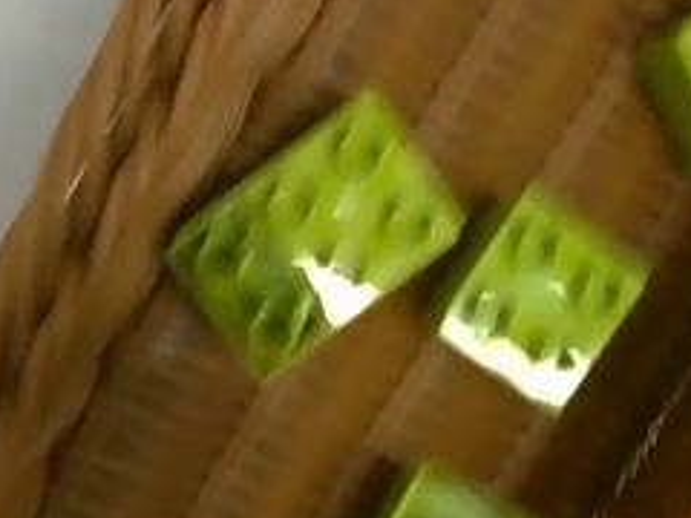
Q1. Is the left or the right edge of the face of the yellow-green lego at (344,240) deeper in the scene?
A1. Right

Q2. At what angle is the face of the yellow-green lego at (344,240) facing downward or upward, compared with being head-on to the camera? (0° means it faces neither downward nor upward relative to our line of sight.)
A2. 5 degrees up

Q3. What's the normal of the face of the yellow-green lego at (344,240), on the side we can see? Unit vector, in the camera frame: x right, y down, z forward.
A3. [0.23, -0.07, -0.97]

